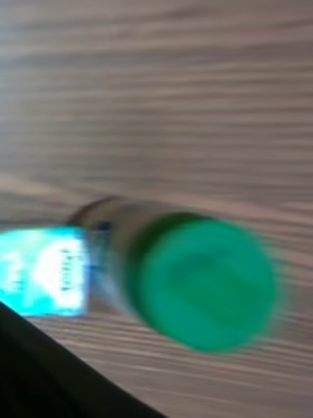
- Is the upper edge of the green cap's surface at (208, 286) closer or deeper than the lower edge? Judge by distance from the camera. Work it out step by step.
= Normal (right, down, forward): x=0.51, y=0.10, z=-0.85
Result: closer
